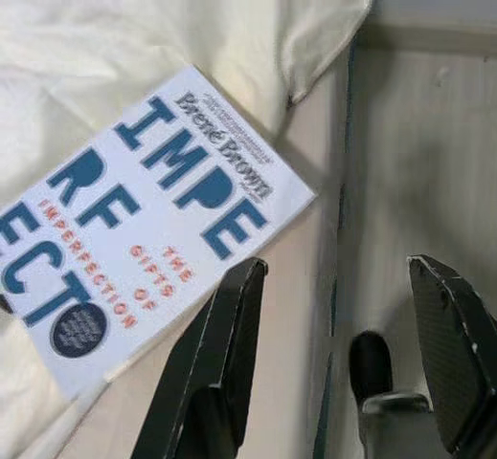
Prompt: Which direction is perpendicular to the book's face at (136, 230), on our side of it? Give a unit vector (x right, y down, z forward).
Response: (-0.20, -0.19, -0.96)

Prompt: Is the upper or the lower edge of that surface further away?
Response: upper

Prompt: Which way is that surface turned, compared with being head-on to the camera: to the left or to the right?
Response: left

